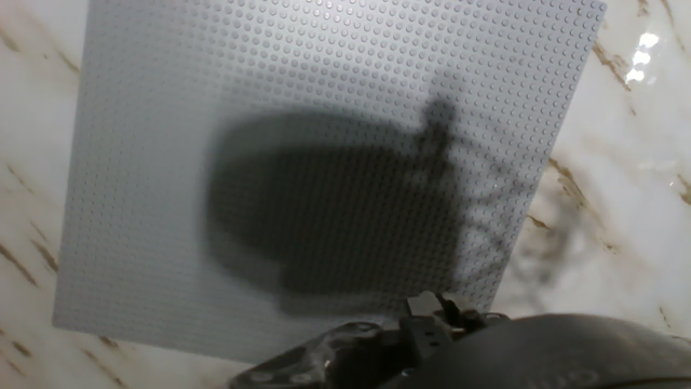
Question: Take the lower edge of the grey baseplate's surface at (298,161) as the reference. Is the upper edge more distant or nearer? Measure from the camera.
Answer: Nearer.

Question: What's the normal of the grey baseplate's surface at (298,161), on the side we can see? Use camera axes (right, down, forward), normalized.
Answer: [0.05, 0.28, -0.96]

